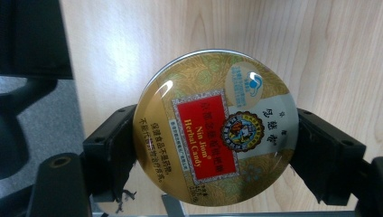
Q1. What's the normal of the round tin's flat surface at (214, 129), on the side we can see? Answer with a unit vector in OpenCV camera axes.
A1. [0.01, 0.25, -0.97]

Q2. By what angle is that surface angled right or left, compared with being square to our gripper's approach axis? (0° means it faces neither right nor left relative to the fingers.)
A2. 0°

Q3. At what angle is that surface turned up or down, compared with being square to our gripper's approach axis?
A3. up by 3°

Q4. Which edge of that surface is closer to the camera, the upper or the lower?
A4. the upper edge

